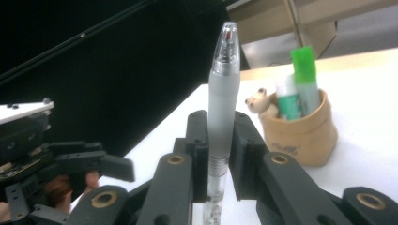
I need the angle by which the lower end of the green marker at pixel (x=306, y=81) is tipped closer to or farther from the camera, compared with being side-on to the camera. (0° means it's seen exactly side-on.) Farther by 5°.
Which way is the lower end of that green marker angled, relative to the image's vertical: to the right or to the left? Right.
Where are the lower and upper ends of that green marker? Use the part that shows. (x=311, y=114) and (x=301, y=47)
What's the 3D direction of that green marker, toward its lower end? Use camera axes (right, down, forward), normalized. x=0.22, y=0.97, z=0.13
